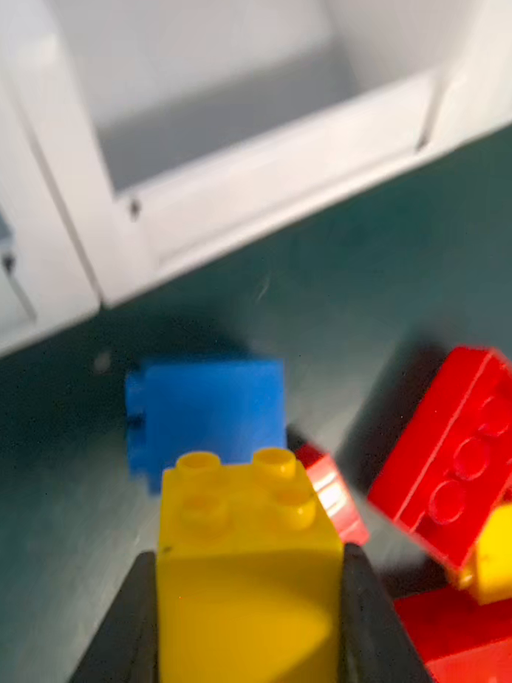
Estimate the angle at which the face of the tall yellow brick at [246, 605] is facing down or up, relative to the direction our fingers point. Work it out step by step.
Normal (right, down, forward): (0.10, 0.21, -0.97)
Fingers: (-0.03, -0.57, 0.82)
Result: 23° up.

